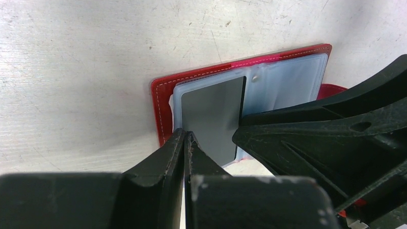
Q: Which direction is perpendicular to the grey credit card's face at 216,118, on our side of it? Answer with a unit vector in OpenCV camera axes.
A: [0.47, 0.46, -0.76]
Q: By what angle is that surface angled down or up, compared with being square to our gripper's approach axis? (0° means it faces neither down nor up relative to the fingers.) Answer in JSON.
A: {"direction": "up", "degrees": 22}
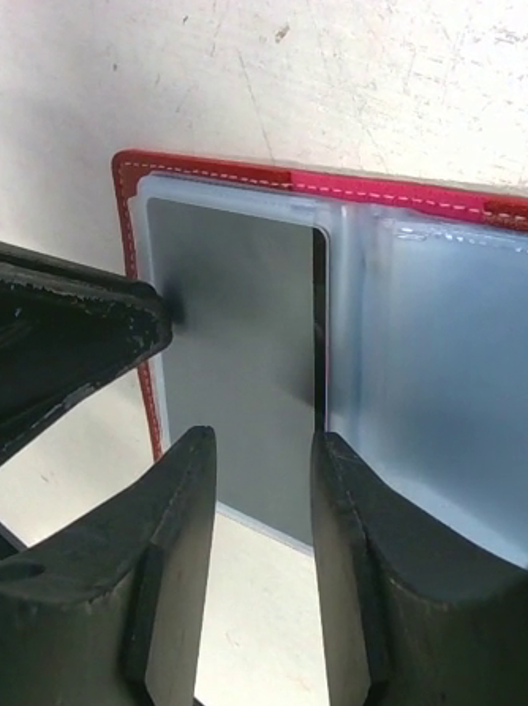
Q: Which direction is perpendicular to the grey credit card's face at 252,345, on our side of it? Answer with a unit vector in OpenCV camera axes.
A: [-0.59, 0.38, -0.71]
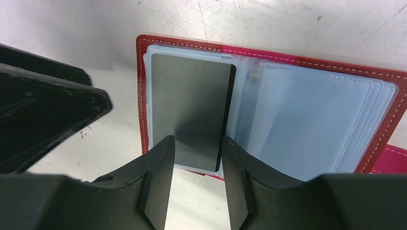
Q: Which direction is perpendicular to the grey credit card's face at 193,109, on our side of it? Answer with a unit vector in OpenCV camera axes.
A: [-0.26, 0.39, -0.88]
